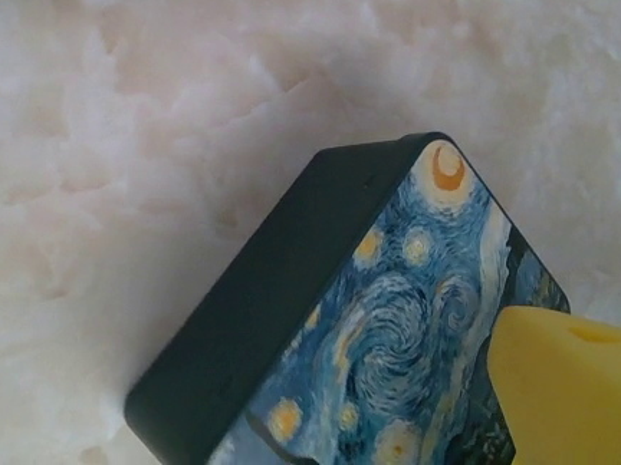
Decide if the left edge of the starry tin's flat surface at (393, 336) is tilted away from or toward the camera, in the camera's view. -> Toward.
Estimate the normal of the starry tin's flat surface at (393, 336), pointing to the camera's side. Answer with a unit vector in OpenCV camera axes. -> (0.60, 0.06, -0.80)
